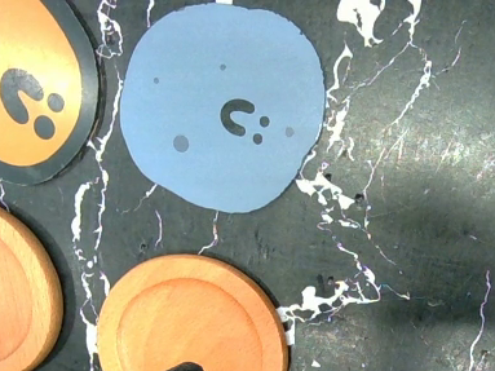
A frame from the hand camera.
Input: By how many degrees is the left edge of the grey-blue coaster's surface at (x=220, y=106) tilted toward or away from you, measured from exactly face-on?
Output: 21 degrees away
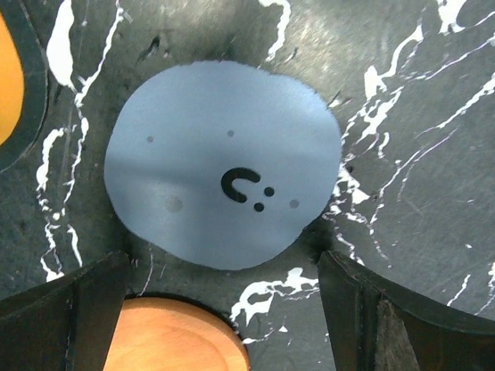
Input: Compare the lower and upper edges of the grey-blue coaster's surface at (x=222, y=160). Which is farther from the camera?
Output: Lower
